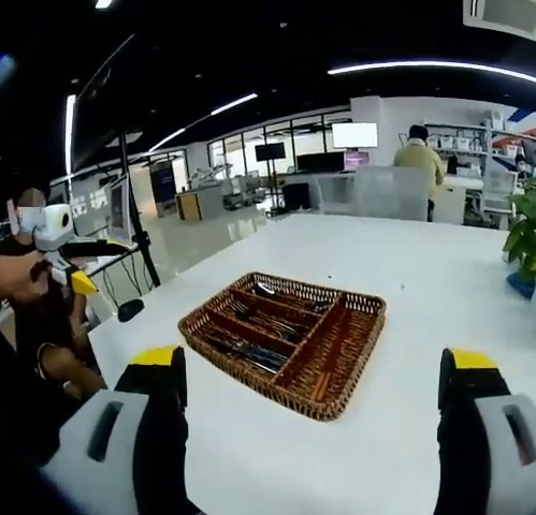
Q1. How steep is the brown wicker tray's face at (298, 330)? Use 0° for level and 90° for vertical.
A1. 1°

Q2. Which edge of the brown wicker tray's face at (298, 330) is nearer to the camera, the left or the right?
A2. Right

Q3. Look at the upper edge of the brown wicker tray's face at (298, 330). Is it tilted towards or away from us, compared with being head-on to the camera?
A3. Away

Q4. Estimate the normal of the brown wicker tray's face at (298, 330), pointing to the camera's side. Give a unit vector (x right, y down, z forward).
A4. x=-0.17, y=-0.89, z=-0.41

